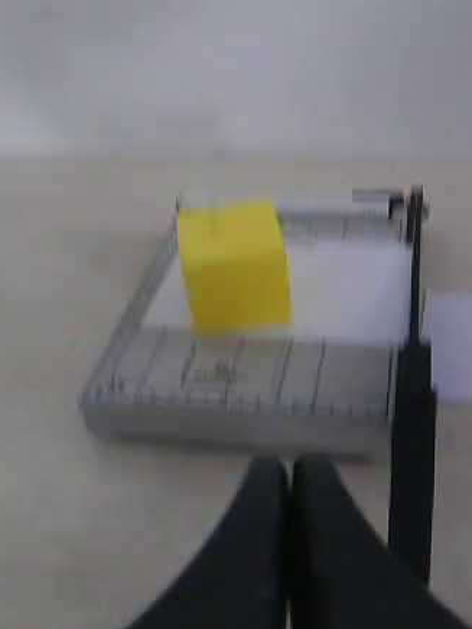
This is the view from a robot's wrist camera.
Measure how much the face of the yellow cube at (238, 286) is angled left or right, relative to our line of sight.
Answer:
right by 10°
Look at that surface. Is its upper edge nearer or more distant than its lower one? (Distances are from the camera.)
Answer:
nearer
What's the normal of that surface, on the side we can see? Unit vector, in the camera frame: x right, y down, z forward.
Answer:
x=0.13, y=0.65, z=-0.74
